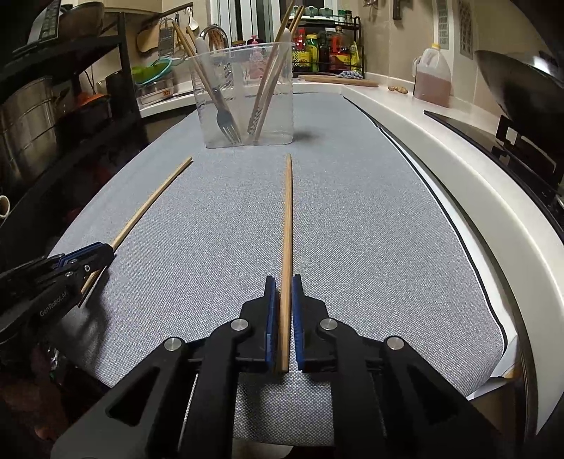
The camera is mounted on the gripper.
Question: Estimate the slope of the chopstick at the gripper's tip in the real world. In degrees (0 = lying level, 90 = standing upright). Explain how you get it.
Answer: Ends: upper (290, 154); lower (283, 372)
Axis, lower to upper (right, down, forward): (0.04, -0.67, 0.74)
Up: (-0.06, -0.72, -0.69)
Result: 1°

